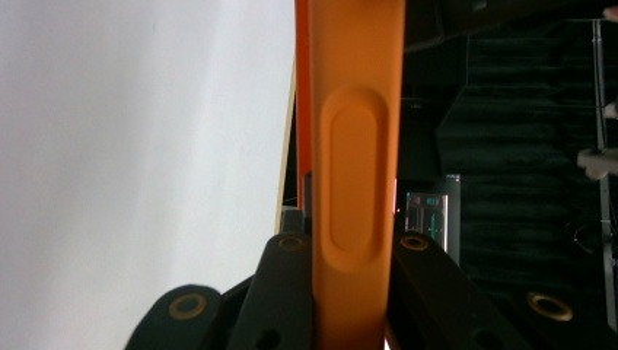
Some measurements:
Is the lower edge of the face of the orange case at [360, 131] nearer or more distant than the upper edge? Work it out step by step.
Normal (right, down, forward): [-0.01, 0.33, -0.94]
Result: More distant
